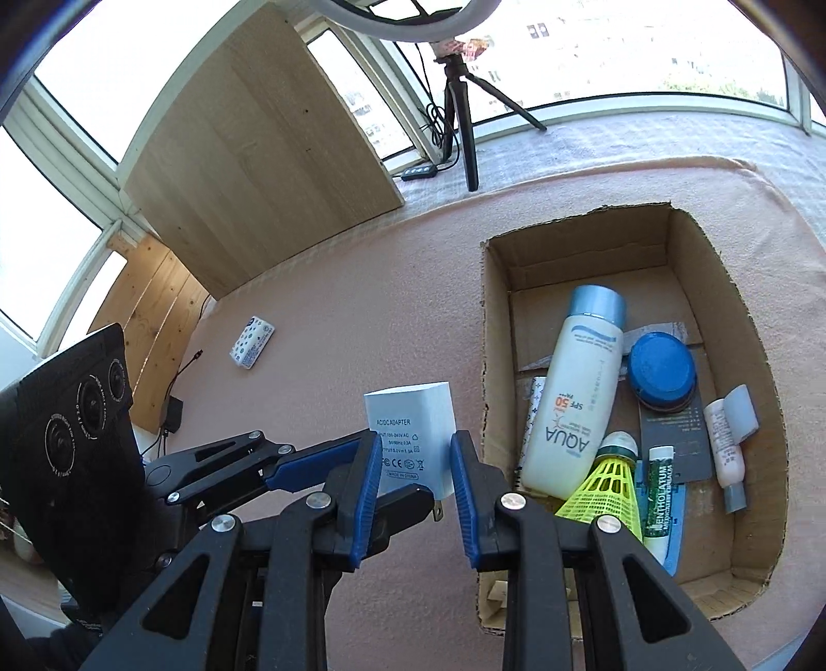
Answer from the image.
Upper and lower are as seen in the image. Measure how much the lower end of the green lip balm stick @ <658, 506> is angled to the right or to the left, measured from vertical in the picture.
4 deg left
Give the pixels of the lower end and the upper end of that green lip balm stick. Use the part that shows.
<651, 565> and <660, 446>
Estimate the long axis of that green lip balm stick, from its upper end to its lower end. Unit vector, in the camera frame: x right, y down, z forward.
[-0.13, 0.89, -0.44]
